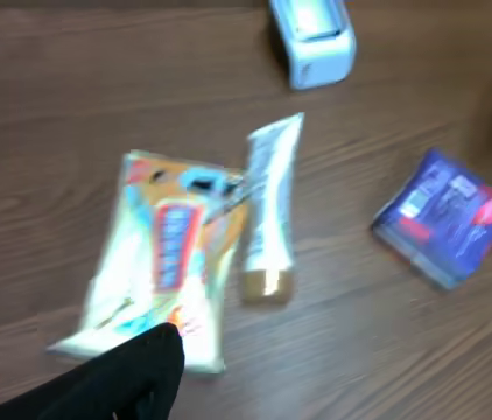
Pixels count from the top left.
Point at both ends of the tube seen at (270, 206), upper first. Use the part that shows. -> (274, 110) and (267, 302)
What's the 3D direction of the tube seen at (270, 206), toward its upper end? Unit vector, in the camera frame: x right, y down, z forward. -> x=0.06, y=-0.89, z=0.45
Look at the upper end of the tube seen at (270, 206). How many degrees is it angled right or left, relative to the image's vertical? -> 2 degrees right.
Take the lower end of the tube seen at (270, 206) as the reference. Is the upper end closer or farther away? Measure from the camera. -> Farther away.
